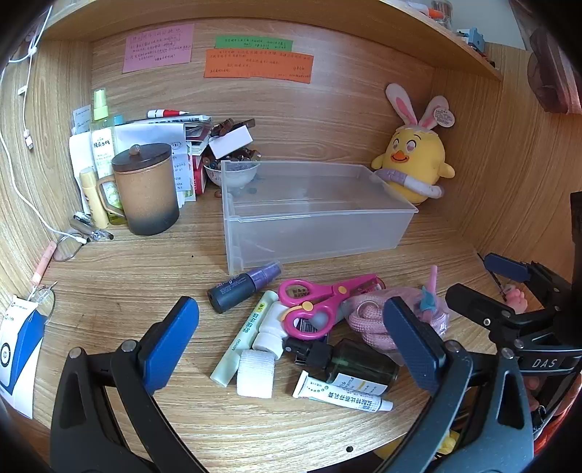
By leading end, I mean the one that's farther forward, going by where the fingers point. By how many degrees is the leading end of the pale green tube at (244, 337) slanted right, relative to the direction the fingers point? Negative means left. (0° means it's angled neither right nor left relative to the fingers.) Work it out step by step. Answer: Ends: upper (272, 290); lower (217, 383)
Axis, lower to upper (right, down, forward): [0.35, -0.54, 0.76]
Fingers: [-0.01, -0.27, 0.96]
Result: 22
